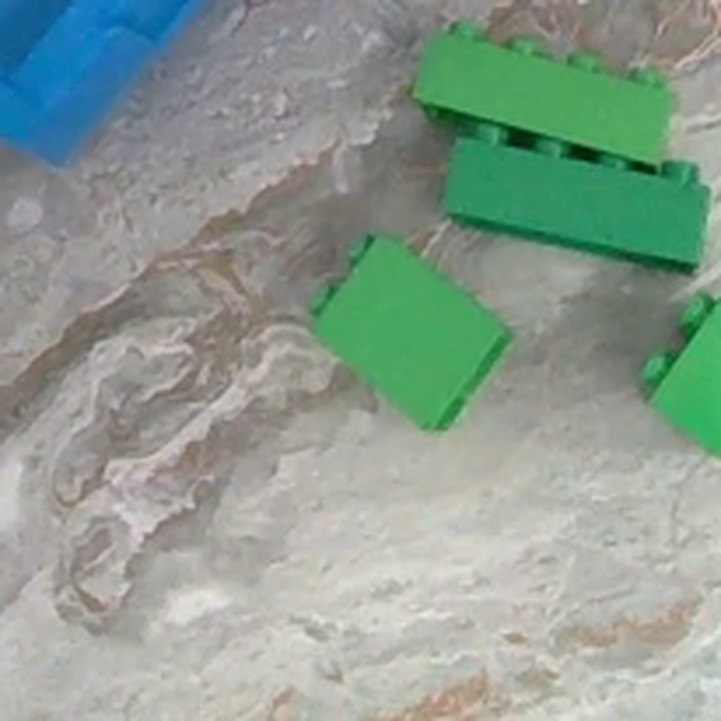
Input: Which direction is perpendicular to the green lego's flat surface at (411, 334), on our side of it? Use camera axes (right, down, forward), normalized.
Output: x=-0.19, y=-0.02, z=-0.98
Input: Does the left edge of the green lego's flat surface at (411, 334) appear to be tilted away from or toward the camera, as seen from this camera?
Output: away from the camera
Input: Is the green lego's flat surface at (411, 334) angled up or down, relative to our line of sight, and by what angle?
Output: 2 deg up
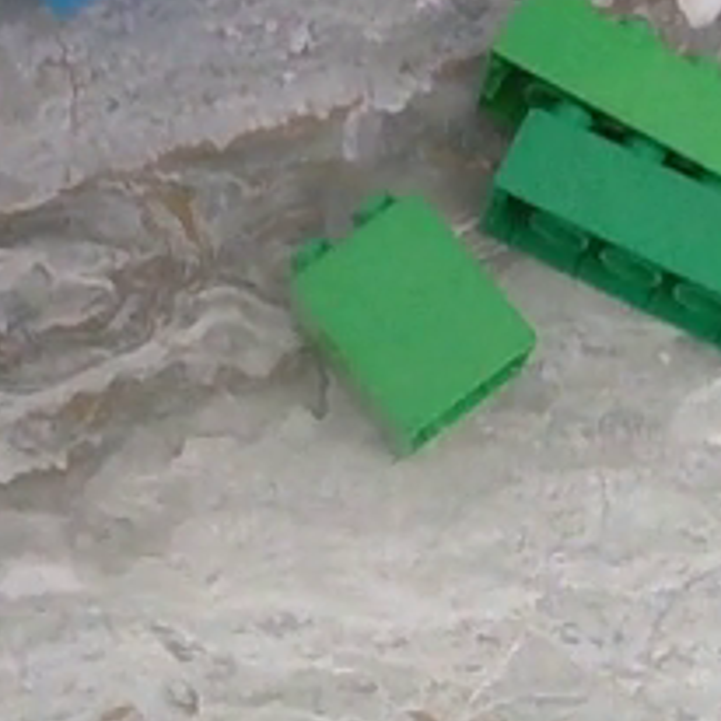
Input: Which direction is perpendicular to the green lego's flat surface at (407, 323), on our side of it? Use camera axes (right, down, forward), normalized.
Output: x=0.01, y=-0.20, z=-0.98
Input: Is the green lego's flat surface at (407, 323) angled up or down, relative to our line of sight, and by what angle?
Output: 13 deg up
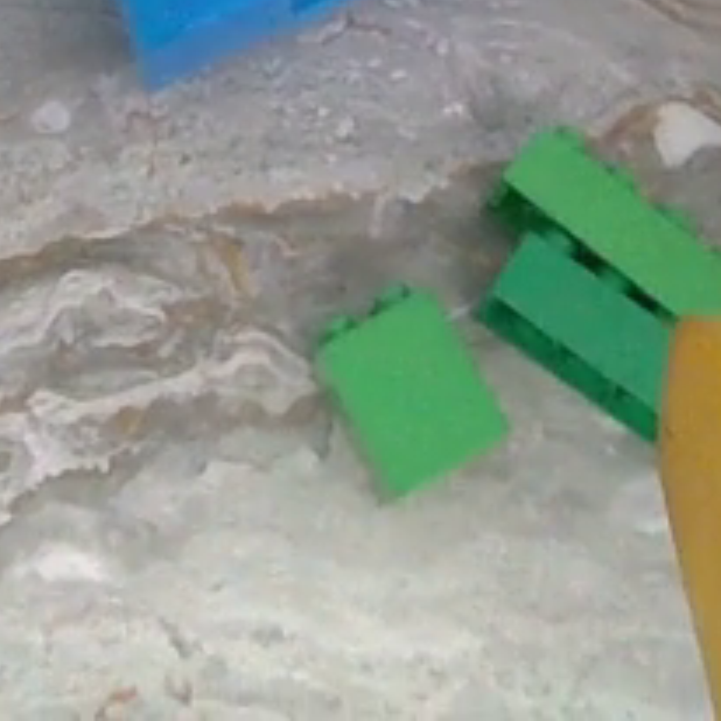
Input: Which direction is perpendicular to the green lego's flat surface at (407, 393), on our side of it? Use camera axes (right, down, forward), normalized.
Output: x=0.07, y=-0.14, z=-0.99
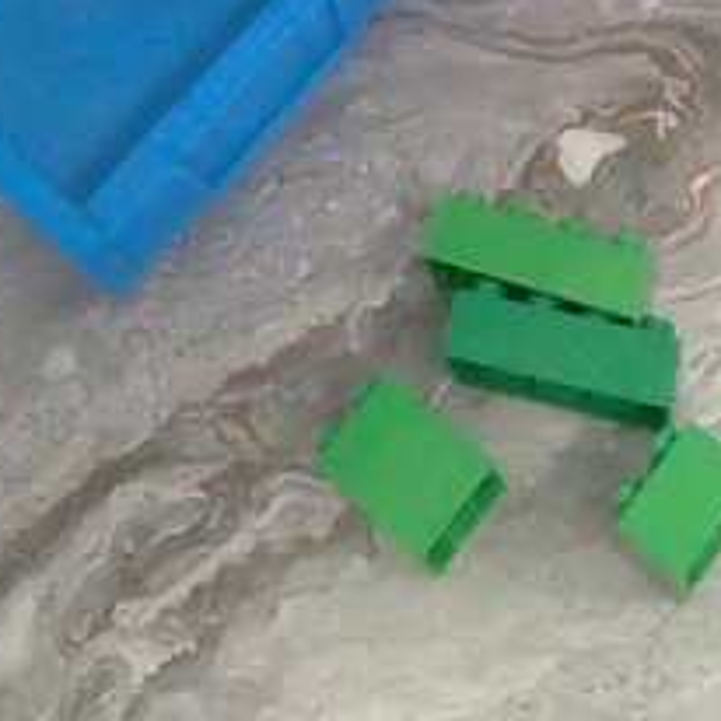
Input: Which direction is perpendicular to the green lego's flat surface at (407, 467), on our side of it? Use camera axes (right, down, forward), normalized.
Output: x=-0.20, y=-0.25, z=-0.95
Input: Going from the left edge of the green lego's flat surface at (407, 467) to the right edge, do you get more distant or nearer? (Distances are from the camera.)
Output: nearer
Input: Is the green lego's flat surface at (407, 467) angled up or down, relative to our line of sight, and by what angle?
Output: 11 deg up
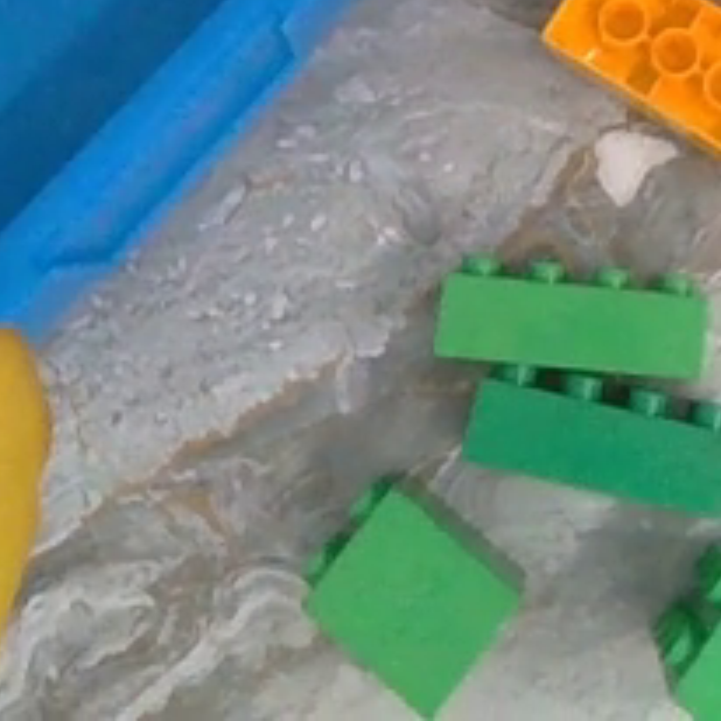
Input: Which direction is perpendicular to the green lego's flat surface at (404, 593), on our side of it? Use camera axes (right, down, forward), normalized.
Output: x=-0.15, y=0.02, z=-0.99
